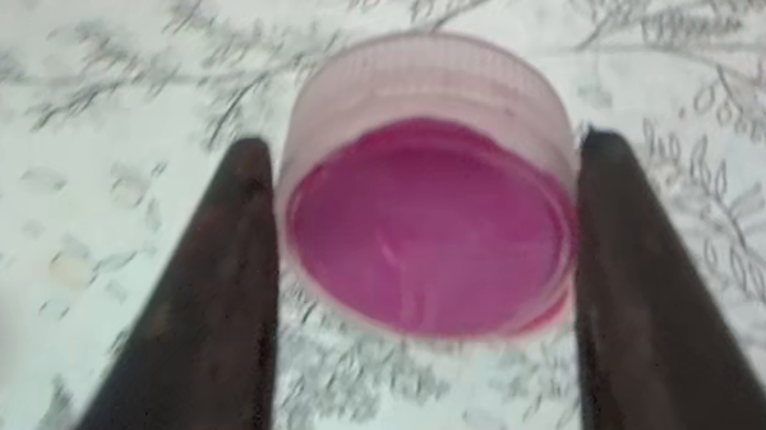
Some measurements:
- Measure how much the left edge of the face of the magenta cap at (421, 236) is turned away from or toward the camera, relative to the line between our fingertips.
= 4° away from the camera
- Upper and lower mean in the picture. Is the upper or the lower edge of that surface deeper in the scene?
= the lower edge
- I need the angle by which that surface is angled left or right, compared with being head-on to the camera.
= 7° left
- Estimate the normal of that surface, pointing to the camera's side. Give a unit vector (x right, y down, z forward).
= (-0.11, 0.72, -0.69)
